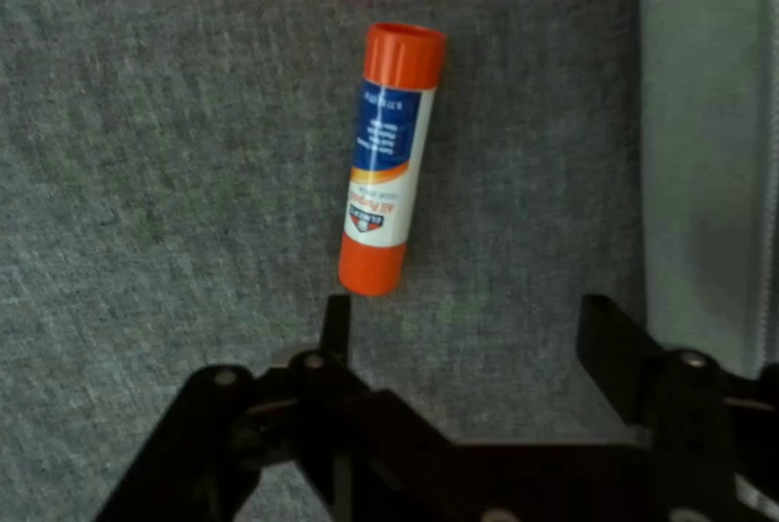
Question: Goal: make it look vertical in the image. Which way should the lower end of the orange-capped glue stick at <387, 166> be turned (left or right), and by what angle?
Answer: Turn it right by 10 deg.

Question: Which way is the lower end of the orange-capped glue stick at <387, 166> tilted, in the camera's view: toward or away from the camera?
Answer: Away.

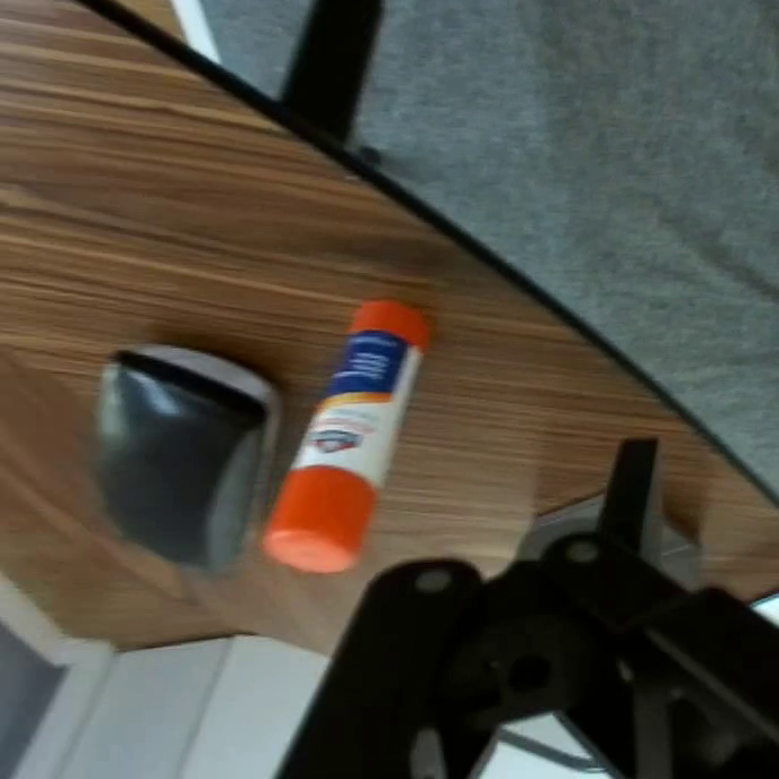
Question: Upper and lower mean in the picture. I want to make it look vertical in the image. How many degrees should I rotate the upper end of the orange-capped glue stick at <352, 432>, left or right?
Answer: Turn it left by 21 deg.

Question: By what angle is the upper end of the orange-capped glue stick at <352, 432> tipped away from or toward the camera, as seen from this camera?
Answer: Away by 30 deg.

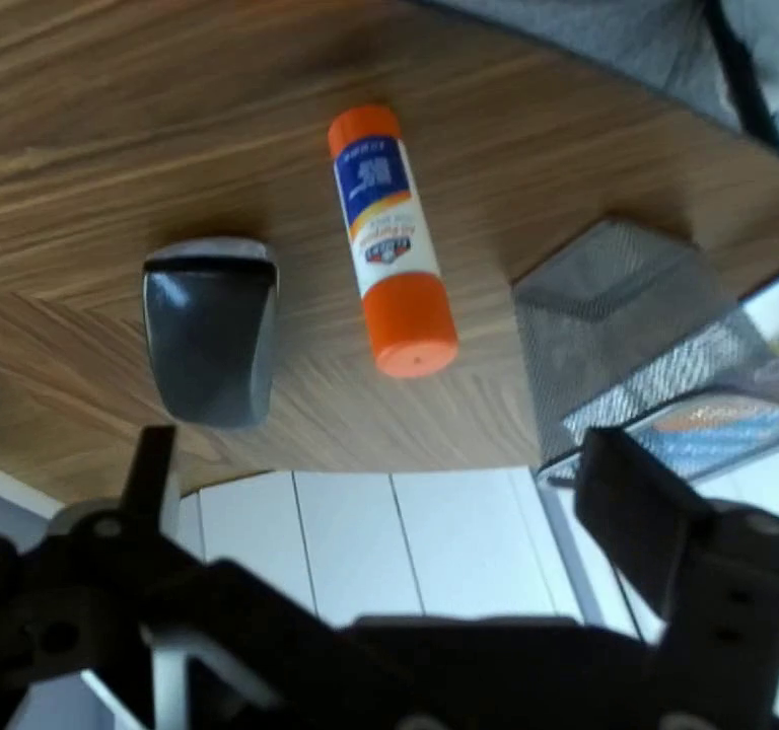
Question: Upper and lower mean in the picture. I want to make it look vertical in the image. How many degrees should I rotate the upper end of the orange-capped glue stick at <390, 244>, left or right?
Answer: Turn it right by 13 deg.

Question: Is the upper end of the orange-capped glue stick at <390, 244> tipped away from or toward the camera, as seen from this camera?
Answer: Away.

